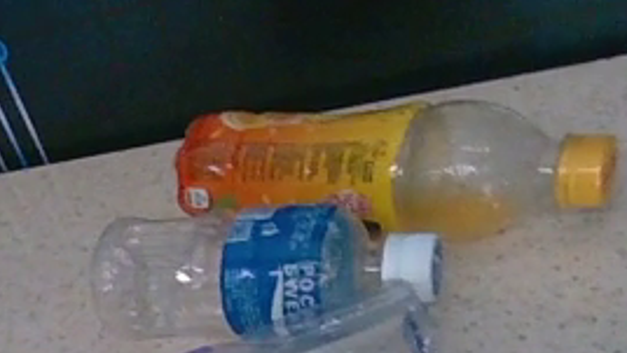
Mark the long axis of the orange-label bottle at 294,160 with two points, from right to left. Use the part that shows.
420,160 and 176,161
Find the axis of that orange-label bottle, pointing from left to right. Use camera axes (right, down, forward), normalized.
[0.90, 0.04, -0.43]
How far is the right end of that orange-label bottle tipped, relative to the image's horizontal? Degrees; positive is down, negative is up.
0
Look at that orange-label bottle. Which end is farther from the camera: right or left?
left
